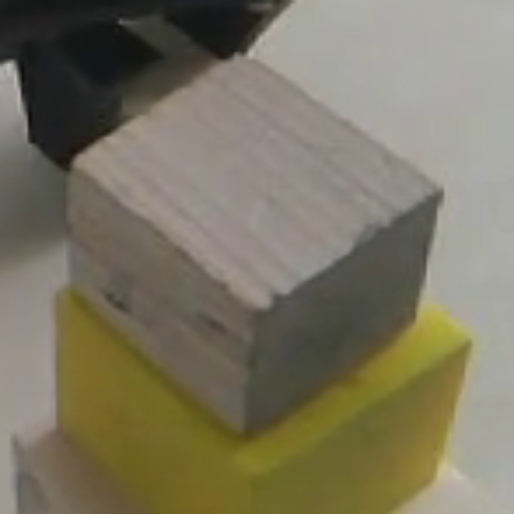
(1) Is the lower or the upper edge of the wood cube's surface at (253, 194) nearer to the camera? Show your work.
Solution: Normal (right, down, forward): x=0.07, y=-0.60, z=-0.79
Result: The lower edge.
